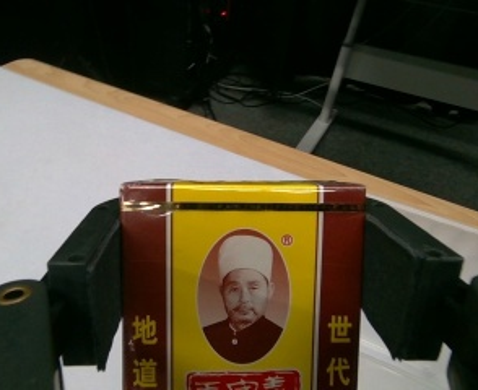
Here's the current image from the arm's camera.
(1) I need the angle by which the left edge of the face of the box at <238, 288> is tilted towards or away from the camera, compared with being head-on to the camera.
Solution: Towards by 6°.
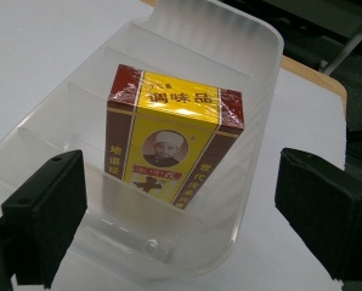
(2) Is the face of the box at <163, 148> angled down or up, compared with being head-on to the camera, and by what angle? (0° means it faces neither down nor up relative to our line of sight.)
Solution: Down by 55°.
